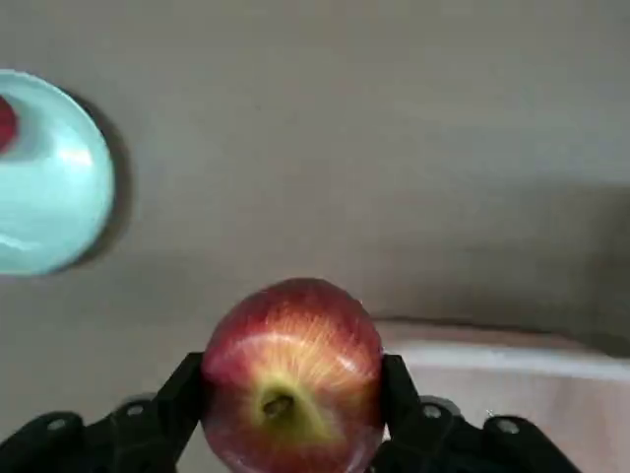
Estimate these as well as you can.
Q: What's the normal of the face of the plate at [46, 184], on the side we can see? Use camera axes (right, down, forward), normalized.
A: [0.00, 0.07, -1.00]
